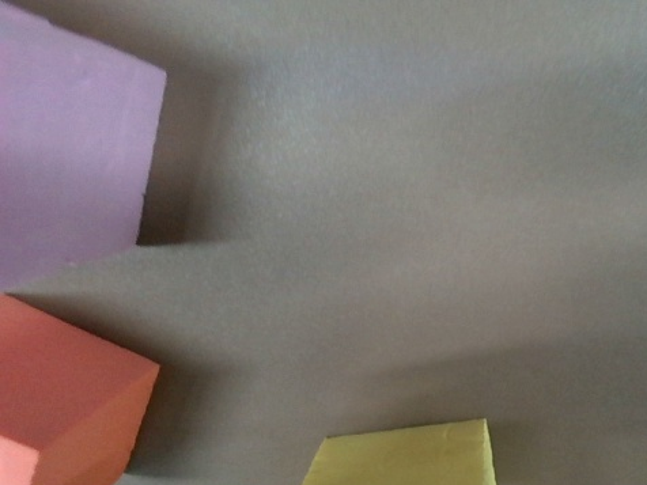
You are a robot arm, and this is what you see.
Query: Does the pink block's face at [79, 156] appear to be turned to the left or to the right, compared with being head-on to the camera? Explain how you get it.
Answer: Normal (right, down, forward): (0.91, 0.37, -0.18)
Result: right
